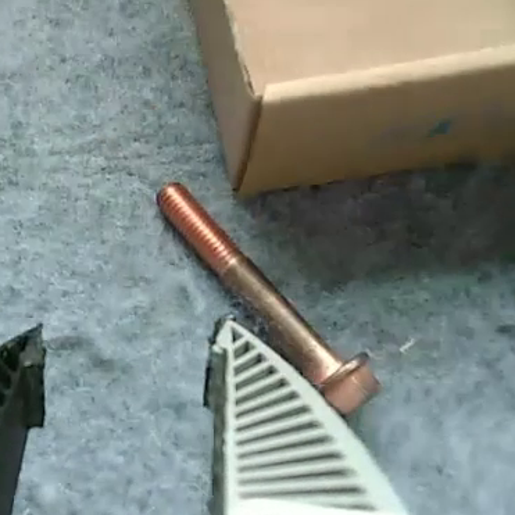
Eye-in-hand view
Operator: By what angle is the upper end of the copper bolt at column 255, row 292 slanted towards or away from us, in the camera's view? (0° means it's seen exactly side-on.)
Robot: 10 degrees away
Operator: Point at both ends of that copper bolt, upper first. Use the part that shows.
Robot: column 162, row 188 and column 358, row 407
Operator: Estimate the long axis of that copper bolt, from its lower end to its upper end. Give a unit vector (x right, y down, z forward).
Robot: [-0.65, -0.73, 0.21]
